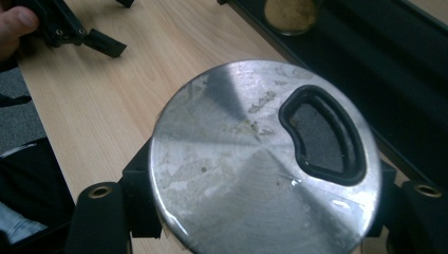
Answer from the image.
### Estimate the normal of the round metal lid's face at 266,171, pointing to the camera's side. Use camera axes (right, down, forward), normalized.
(0.03, -0.40, -0.92)

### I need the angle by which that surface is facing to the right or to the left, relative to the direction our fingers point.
2° to the right

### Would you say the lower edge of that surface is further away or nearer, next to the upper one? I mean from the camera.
Nearer

